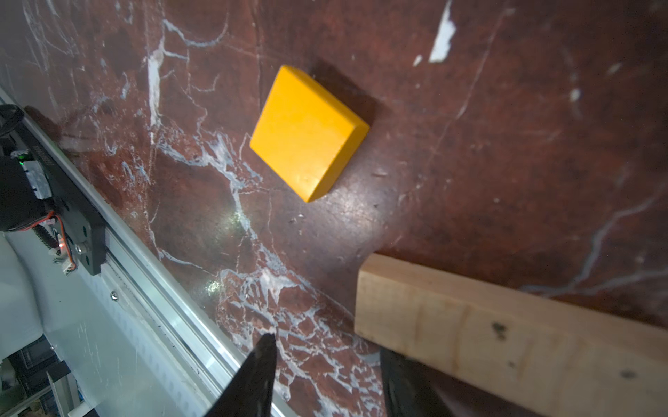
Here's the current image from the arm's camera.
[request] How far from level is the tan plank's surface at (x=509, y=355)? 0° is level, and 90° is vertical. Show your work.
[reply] Normal (right, down, forward): [-0.43, 0.18, -0.89]
Up: [-0.44, 0.25, -0.86]
Result: 4 degrees
